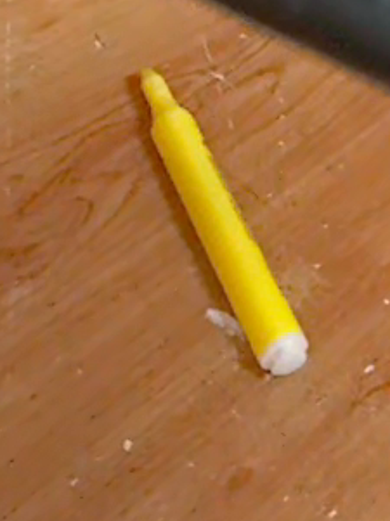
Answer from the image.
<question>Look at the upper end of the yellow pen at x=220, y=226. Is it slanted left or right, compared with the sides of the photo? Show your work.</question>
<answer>Ends: upper x=144, y=73; lower x=293, y=373
Result: Left.</answer>
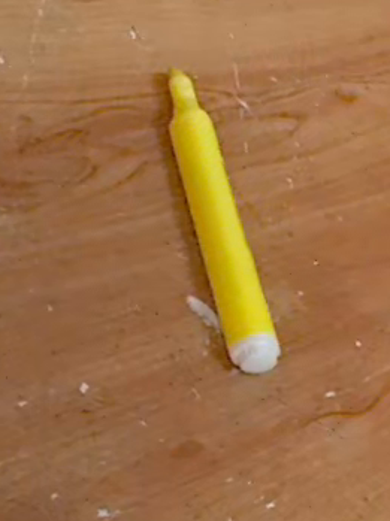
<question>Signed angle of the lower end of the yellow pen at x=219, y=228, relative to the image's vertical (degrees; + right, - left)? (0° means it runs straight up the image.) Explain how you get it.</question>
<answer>Ends: lower x=259, y=373; upper x=175, y=71
Result: 16</answer>
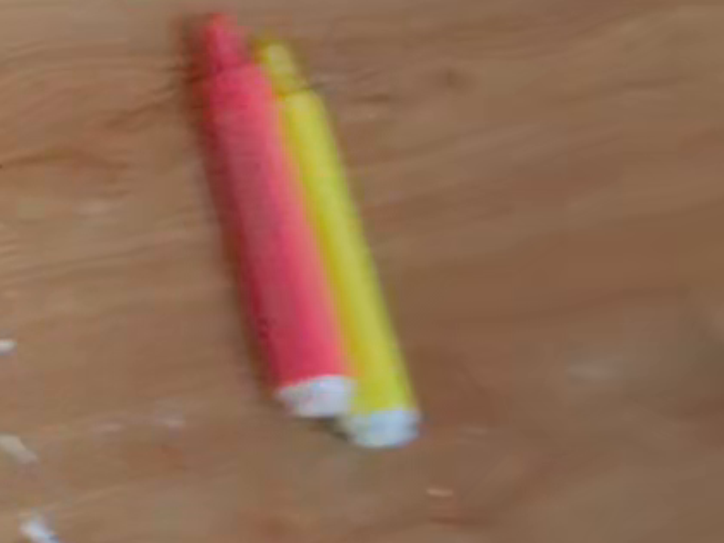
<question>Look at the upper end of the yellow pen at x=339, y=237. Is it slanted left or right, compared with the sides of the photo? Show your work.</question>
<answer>Ends: upper x=280, y=34; lower x=400, y=446
Result: Left.</answer>
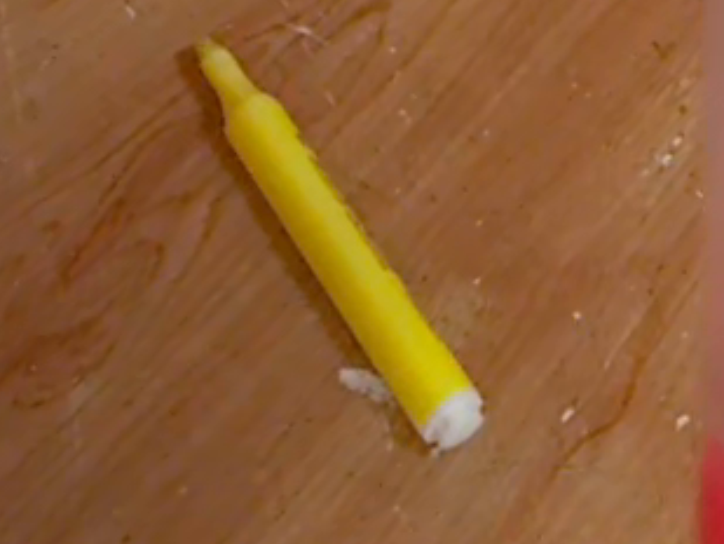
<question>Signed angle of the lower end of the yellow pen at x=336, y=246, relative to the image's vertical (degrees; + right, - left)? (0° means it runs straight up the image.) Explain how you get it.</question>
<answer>Ends: lower x=465, y=441; upper x=202, y=43
Result: 33</answer>
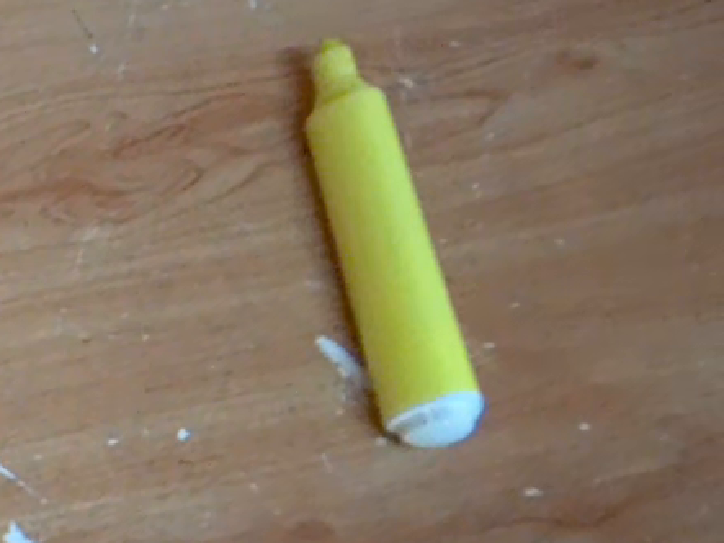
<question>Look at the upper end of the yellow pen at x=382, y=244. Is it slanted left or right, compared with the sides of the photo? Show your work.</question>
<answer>Ends: upper x=322, y=43; lower x=441, y=446
Result: Left.</answer>
